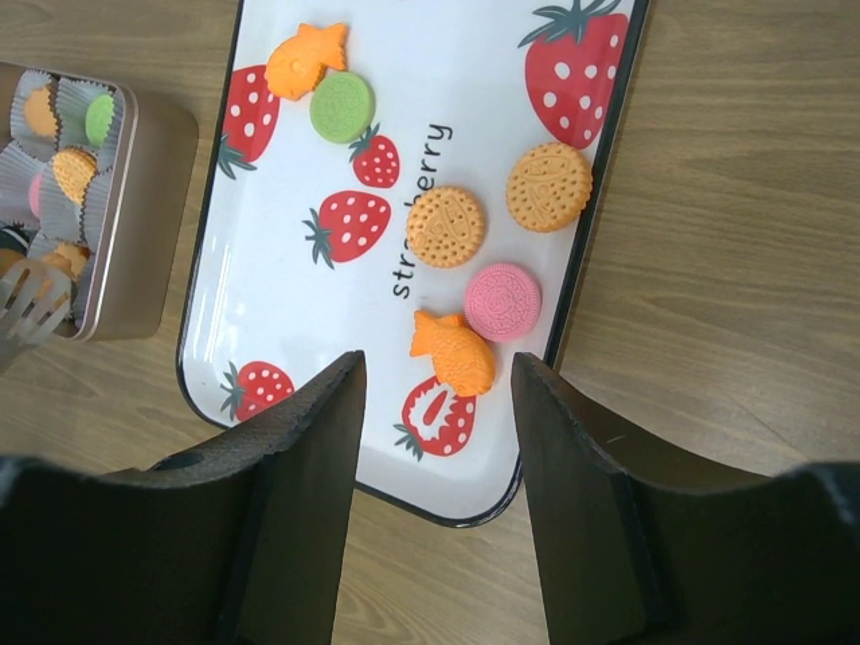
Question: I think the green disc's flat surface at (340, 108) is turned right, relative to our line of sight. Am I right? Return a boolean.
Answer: False

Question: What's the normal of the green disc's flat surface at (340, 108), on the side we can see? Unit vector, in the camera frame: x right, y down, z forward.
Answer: [-0.38, 0.09, -0.92]

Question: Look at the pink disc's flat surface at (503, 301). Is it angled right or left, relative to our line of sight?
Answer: Left

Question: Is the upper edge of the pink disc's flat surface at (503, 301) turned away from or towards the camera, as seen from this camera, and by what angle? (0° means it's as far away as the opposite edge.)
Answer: 2 degrees away

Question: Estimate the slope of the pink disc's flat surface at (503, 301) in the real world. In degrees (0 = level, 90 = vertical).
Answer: 3 degrees

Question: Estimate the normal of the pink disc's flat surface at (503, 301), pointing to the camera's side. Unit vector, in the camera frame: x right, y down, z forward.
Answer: [-0.43, 0.00, -0.90]

